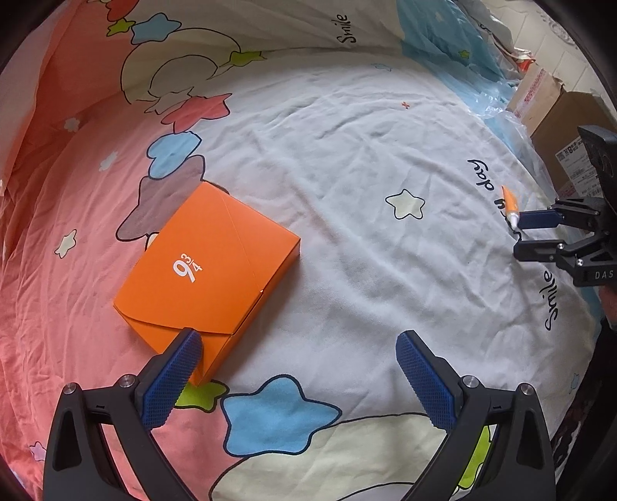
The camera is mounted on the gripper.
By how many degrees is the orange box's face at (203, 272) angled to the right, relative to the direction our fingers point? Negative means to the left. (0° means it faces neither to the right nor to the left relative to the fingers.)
2
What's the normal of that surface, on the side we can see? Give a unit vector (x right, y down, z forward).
(0.08, -0.38, -0.92)
